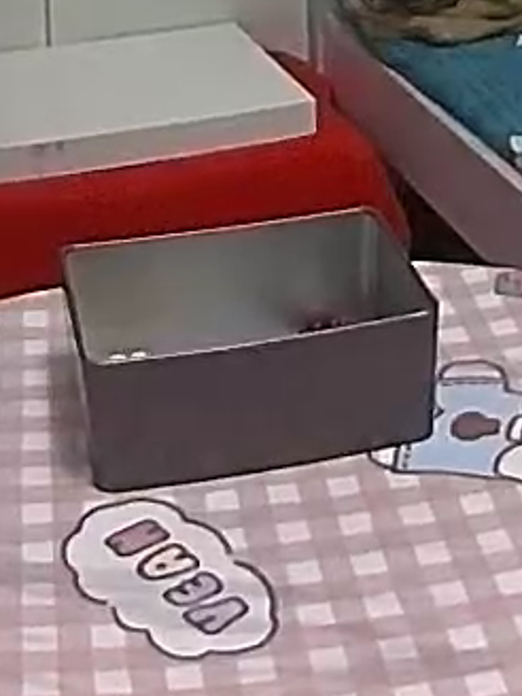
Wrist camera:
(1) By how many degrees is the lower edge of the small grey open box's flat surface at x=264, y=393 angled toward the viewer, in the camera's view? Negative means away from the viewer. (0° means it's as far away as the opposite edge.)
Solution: -36
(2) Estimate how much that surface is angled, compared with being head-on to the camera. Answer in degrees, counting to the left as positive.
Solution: -17
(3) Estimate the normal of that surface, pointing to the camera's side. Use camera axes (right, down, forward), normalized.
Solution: x=0.23, y=0.55, z=-0.80
